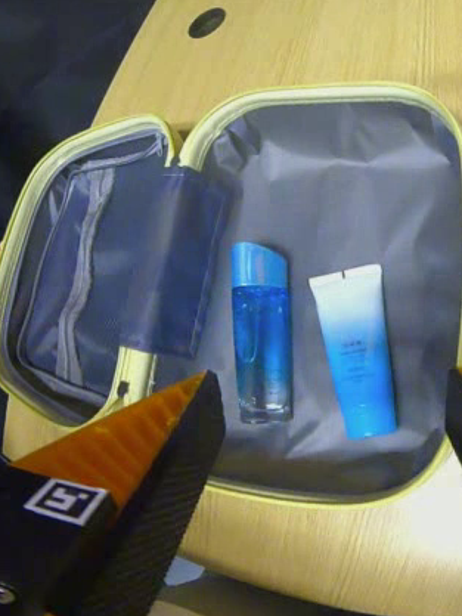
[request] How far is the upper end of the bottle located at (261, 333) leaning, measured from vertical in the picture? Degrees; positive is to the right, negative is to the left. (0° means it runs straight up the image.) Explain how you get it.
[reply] Ends: upper (259, 242); lower (265, 422)
Result: -2
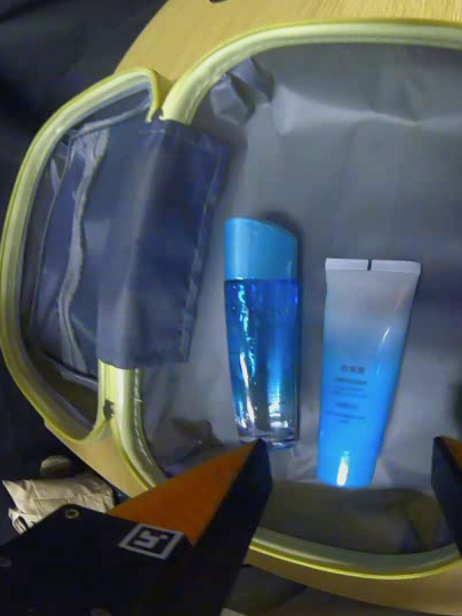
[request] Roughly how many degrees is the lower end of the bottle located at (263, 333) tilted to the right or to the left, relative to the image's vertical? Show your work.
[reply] Ends: lower (269, 448); upper (263, 218)
Result: 2 degrees right
